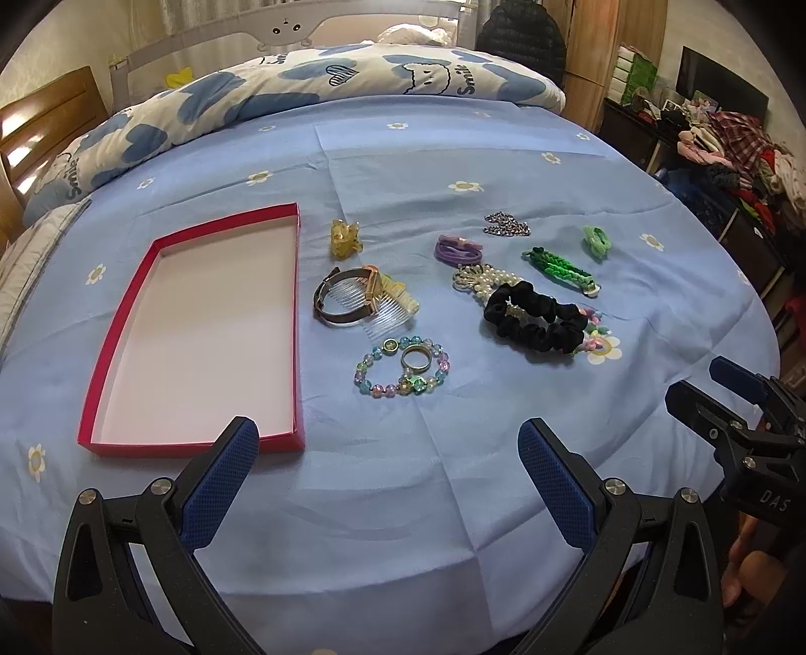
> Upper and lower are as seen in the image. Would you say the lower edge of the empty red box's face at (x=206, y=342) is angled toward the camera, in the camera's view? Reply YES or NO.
YES
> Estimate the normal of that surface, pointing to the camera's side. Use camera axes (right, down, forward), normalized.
[0.04, -0.62, -0.78]
